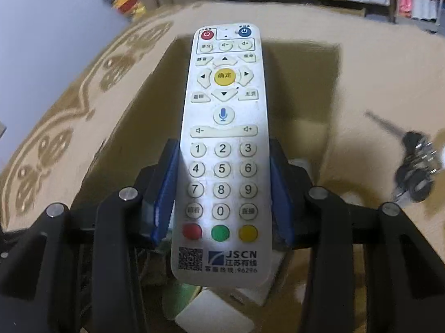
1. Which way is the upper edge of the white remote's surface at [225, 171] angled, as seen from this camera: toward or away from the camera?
away from the camera
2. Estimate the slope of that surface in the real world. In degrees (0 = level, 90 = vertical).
17 degrees
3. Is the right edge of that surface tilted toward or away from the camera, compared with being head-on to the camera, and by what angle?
toward the camera by 3 degrees
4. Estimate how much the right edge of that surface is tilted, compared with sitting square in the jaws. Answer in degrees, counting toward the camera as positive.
4
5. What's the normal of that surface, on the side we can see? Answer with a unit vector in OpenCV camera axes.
[-0.06, -0.25, -0.97]
